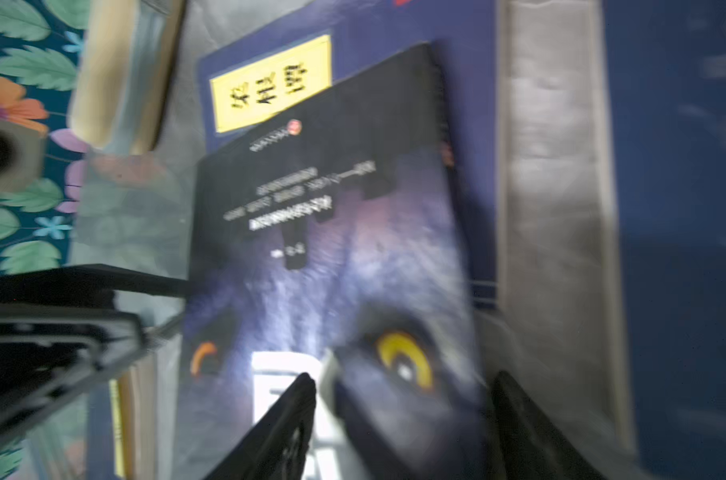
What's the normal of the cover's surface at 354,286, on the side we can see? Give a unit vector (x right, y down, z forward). (-0.55, -0.09, -0.83)
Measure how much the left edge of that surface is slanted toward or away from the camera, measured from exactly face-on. away from the camera by 36 degrees
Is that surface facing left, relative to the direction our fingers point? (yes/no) yes
